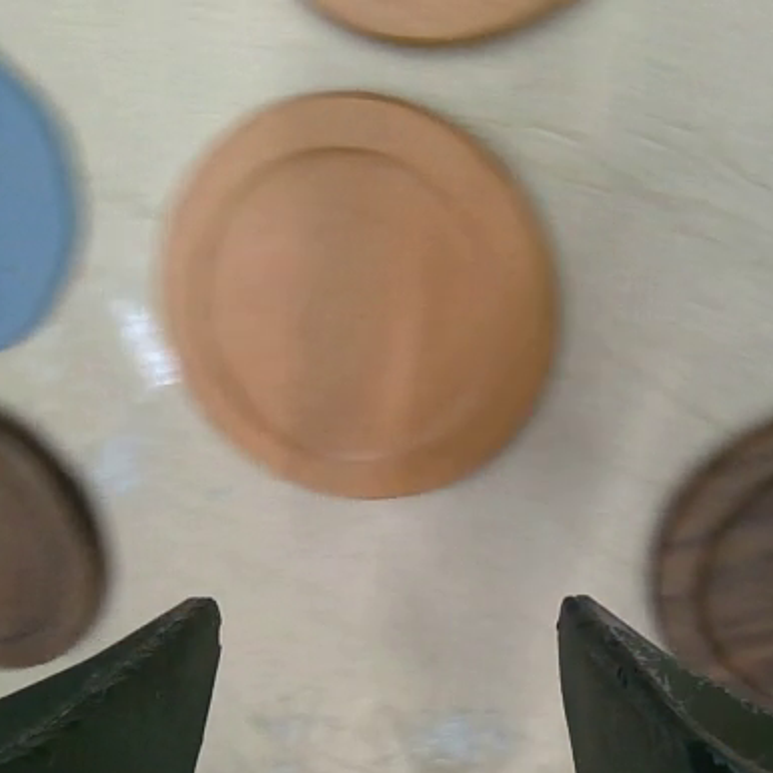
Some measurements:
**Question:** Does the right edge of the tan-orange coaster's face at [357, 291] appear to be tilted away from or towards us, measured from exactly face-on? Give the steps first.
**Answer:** Normal (right, down, forward): (-0.24, 0.29, -0.93)
Result: towards

